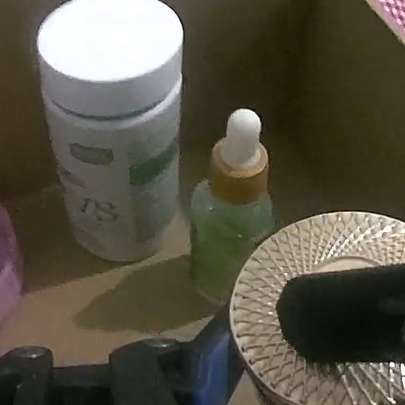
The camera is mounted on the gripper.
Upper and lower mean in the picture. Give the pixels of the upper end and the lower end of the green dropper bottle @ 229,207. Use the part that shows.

253,110 and 208,304

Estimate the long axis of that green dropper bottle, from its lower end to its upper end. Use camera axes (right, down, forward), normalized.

(0.15, -0.74, -0.65)

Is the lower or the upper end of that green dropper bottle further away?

lower

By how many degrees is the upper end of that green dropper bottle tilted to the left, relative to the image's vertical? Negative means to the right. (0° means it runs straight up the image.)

-13

